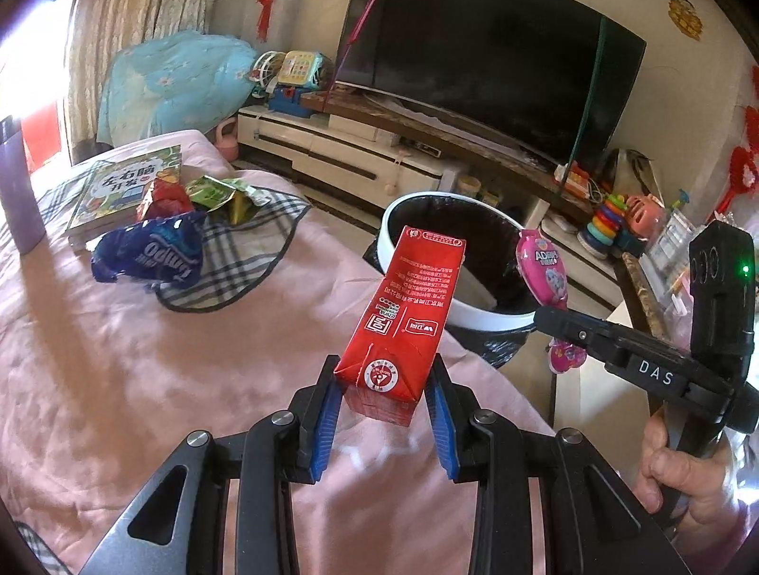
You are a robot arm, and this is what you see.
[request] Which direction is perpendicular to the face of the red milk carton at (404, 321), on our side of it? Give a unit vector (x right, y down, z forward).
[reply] x=0.00, y=-0.60, z=-0.80
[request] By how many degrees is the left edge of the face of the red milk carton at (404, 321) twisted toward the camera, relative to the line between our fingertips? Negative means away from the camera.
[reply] 0
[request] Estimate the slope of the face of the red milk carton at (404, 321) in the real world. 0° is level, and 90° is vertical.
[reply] 12 deg
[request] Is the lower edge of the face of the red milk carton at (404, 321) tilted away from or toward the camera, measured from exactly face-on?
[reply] toward the camera
